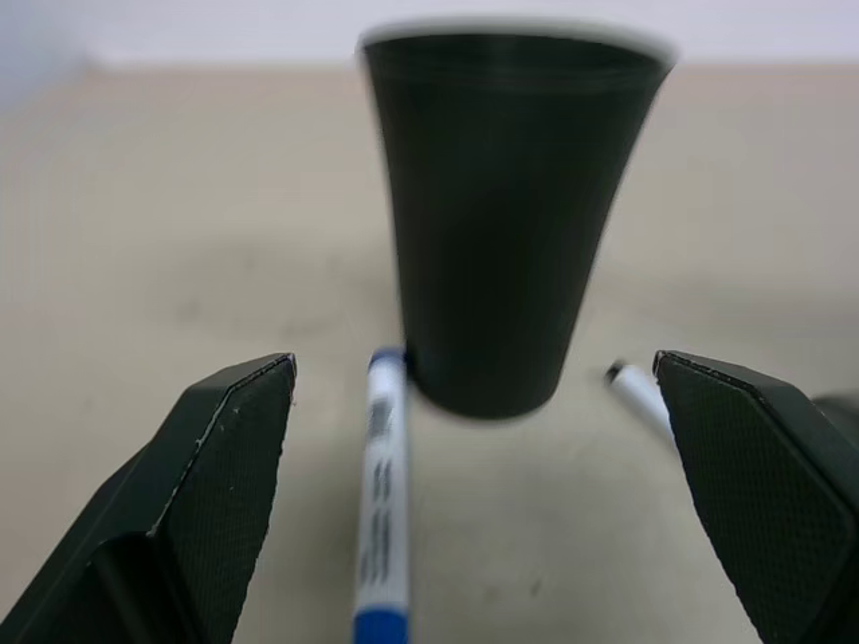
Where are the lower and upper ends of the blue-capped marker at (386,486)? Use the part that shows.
(381,643) and (390,349)
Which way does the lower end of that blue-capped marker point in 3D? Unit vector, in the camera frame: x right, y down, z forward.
x=0.04, y=0.65, z=-0.76
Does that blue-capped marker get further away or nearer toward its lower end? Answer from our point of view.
Nearer
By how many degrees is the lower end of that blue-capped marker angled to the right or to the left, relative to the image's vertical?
Left by 2°
